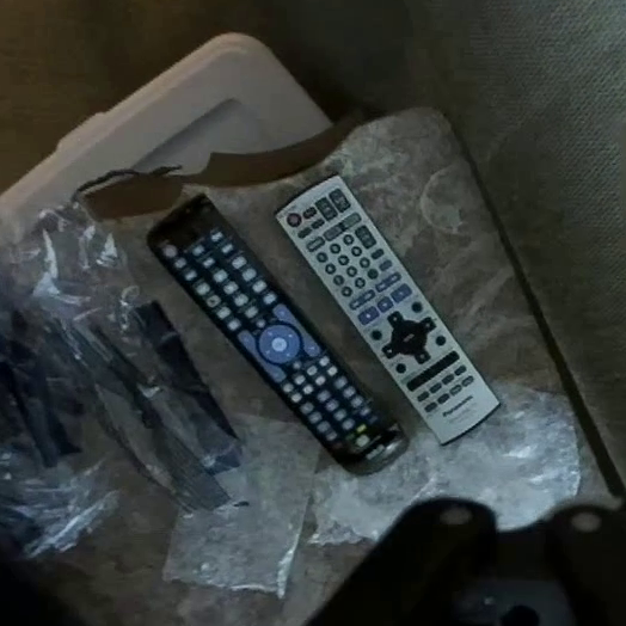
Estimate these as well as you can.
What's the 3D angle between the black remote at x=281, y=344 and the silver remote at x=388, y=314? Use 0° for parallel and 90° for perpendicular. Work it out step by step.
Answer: Ends: lower x=382, y=466; upper x=171, y=211
Axis, upper to lower (right, down, forward): x=0.61, y=0.79, z=0.10
Other ends: upper x=303, y=192; lower x=469, y=429
Other axis, lower to upper: x=-0.57, y=-0.82, z=0.00
Result: 6 degrees.
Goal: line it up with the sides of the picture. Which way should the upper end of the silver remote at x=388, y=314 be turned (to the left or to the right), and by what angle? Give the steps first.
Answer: Ends: upper x=303, y=192; lower x=469, y=429
Result: Turn it 35 degrees right.
